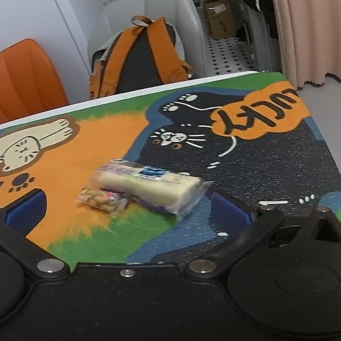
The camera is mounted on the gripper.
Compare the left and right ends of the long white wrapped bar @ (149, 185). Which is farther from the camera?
the left end
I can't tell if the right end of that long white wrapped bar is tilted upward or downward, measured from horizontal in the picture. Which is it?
down
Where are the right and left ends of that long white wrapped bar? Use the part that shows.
(207, 200) and (92, 168)
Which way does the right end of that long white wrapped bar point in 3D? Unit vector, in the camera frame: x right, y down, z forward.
[0.87, 0.20, -0.45]
